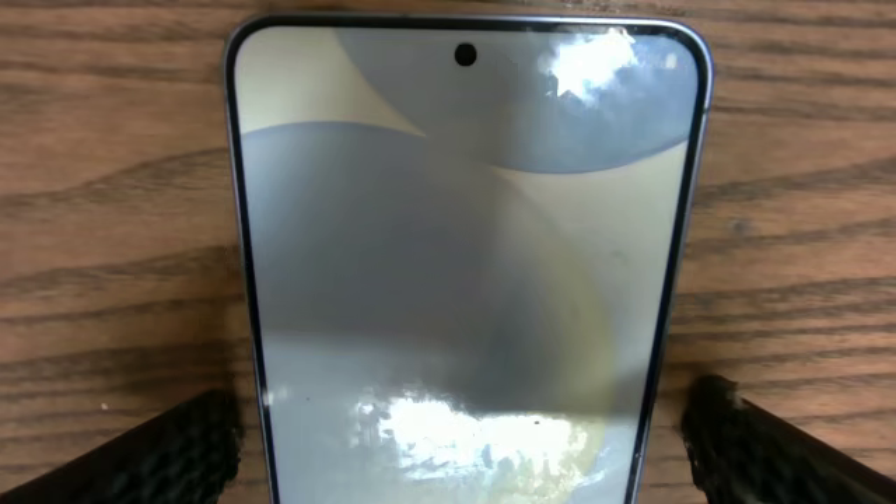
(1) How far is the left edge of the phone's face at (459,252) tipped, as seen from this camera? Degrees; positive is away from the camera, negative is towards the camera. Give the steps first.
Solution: Normal (right, down, forward): [0.00, 0.29, -0.96]
Result: -2
